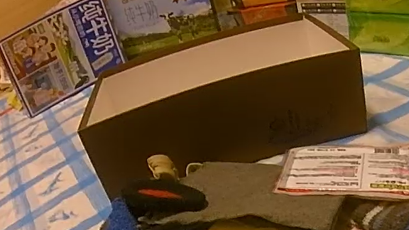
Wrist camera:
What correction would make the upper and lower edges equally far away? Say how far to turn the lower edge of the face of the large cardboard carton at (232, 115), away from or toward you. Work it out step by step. Normal (right, down, forward): (0.08, 0.36, -0.93)
Result: Turn it toward me by 21 degrees.
